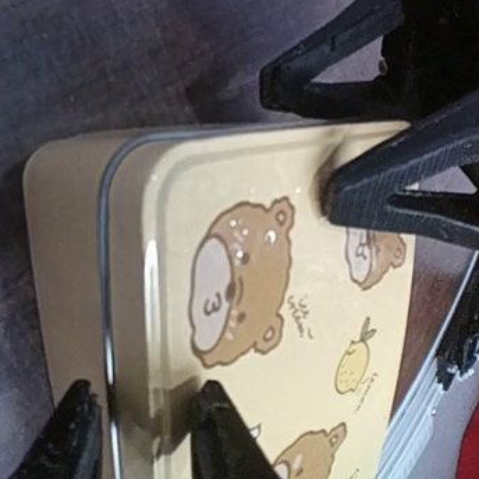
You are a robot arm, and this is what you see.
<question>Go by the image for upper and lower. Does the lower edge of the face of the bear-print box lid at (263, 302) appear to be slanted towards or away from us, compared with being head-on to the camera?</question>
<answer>away from us</answer>
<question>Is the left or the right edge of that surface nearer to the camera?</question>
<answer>the left edge</answer>
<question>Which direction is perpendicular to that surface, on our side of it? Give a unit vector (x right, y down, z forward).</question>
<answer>x=0.72, y=0.19, z=-0.67</answer>
